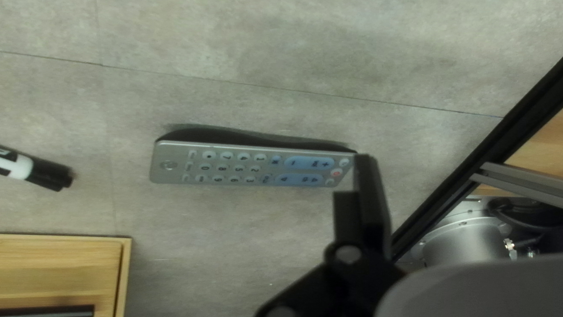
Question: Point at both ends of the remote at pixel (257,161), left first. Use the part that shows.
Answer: (150,154) and (355,168)

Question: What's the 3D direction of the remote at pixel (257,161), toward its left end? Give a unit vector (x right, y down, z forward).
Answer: x=-0.94, y=-0.07, z=-0.33

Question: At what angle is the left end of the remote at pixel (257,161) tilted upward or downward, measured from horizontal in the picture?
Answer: Up by 4 degrees.

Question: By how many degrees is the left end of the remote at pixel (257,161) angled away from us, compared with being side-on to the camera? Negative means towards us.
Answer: -17

